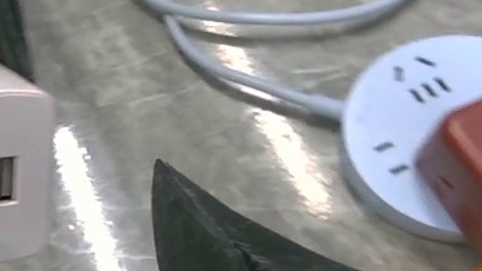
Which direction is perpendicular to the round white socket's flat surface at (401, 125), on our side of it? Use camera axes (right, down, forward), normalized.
x=-0.09, y=-0.31, z=-0.95
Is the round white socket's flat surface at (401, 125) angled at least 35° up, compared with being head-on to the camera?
No
